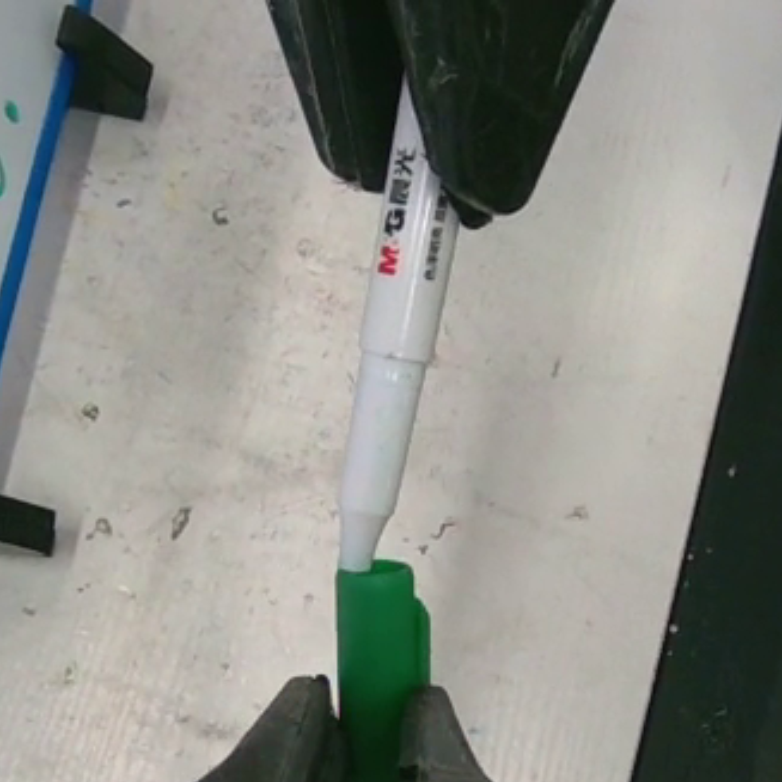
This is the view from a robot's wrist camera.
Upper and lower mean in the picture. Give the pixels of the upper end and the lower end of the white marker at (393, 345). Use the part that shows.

(435, 98) and (356, 571)

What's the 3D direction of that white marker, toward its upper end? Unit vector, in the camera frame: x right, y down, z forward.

x=0.17, y=-0.97, z=-0.15

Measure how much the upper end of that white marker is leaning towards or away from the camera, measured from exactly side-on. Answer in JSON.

{"direction": "towards", "degrees": 6}

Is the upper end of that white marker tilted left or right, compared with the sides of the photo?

right

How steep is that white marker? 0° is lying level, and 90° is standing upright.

29°

